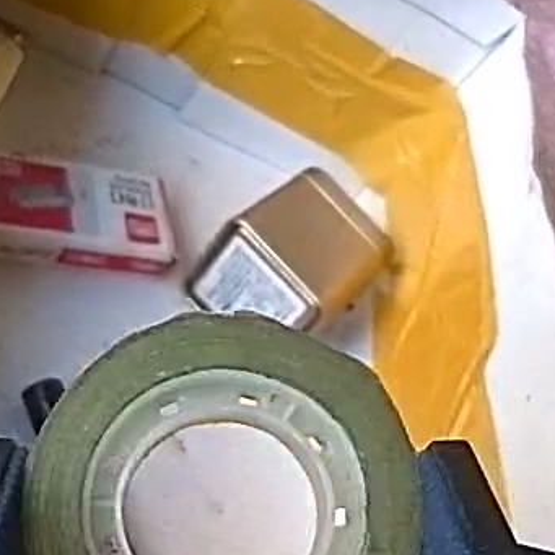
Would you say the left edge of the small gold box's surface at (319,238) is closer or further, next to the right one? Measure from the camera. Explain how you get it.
Normal (right, down, forward): [0.46, -0.50, -0.73]
Result: closer
